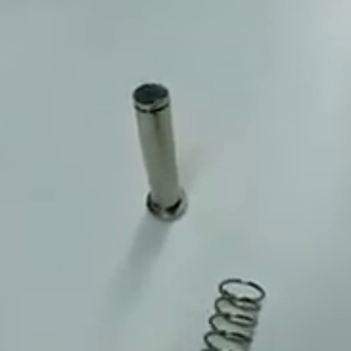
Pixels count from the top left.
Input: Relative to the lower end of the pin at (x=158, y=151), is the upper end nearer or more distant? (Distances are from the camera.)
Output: Nearer.
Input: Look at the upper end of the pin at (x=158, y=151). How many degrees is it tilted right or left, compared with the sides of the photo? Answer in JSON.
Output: {"direction": "left", "degrees": 8}
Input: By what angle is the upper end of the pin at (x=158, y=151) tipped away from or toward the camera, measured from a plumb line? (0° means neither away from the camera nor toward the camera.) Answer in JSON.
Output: {"direction": "toward", "degrees": 1}
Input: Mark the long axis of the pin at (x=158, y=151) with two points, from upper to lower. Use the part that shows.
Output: (x=150, y=82) and (x=169, y=220)
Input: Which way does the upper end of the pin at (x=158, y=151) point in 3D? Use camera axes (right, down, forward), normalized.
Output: (-0.07, -0.63, -0.77)
